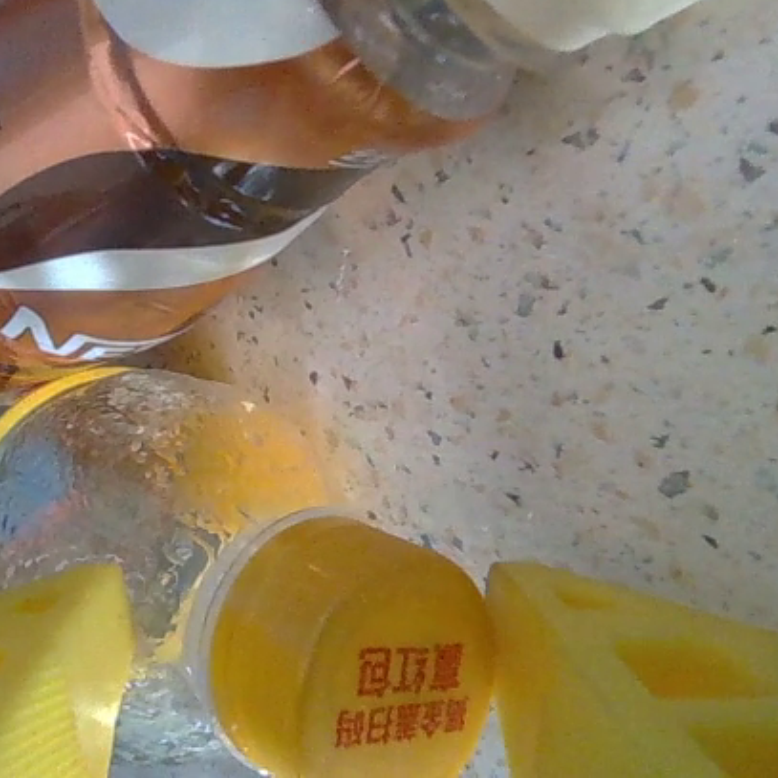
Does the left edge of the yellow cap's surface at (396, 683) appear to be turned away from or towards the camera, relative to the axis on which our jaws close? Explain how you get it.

Normal (right, down, forward): (0.58, 0.12, -0.80)
Line between the fingertips: (0.99, -0.02, 0.11)
Result: towards the camera

